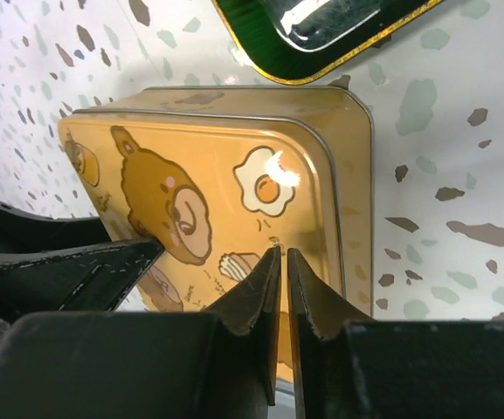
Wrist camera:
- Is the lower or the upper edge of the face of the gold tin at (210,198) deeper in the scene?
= The lower edge
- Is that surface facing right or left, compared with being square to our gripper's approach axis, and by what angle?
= 30 deg left
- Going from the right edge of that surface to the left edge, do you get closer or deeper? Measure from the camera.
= Deeper
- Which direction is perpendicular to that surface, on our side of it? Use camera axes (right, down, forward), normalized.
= x=-0.56, y=0.52, z=-0.64
